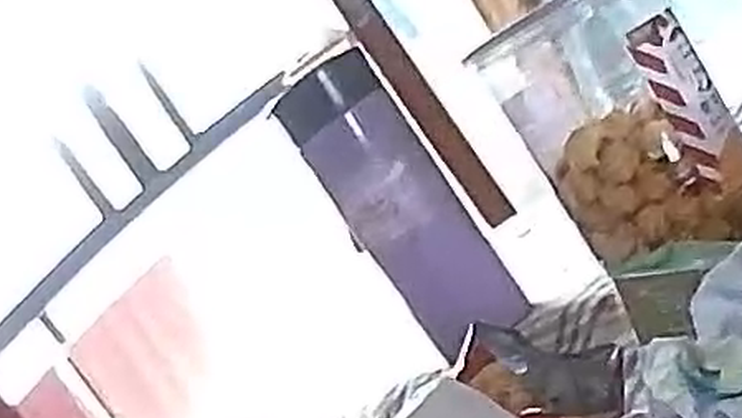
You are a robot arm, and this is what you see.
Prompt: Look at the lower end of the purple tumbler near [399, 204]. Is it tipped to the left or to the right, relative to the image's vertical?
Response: Right

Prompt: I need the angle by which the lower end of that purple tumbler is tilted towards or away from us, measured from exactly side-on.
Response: 0°

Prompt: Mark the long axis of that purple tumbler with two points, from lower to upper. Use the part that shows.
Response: [493, 339] and [310, 68]

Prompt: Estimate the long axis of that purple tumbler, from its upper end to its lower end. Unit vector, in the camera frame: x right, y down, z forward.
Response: (0.58, 0.81, -0.01)

